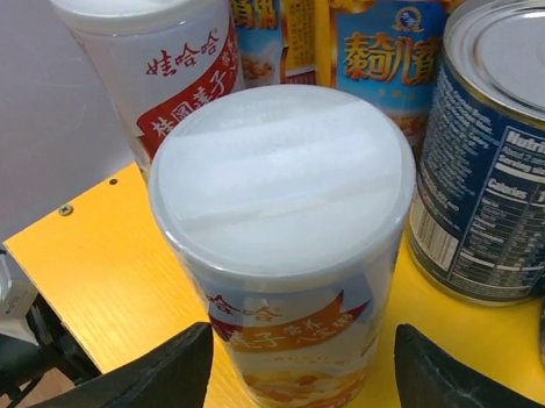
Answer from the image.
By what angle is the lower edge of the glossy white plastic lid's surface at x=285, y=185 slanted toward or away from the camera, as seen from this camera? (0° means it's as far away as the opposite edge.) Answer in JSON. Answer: {"direction": "toward", "degrees": 42}
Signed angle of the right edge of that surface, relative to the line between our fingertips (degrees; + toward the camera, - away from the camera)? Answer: 2
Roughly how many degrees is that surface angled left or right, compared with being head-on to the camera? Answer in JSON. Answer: {"direction": "left", "degrees": 8}
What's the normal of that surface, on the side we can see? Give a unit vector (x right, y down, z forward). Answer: (-0.13, -0.63, -0.76)
